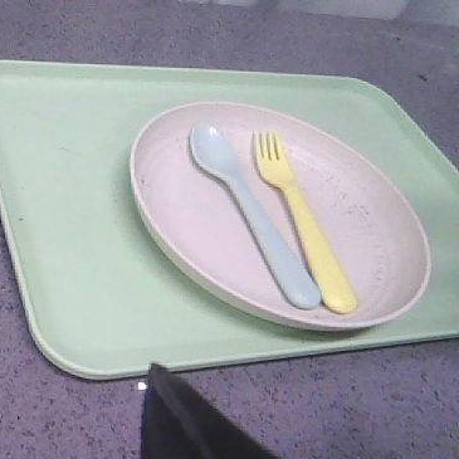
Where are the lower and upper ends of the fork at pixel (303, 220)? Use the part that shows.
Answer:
(348, 311) and (259, 131)
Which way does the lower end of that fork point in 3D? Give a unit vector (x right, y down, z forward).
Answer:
x=0.27, y=0.71, z=-0.65
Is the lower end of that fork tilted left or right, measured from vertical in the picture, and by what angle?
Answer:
26° right
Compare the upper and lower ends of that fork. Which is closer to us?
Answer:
lower
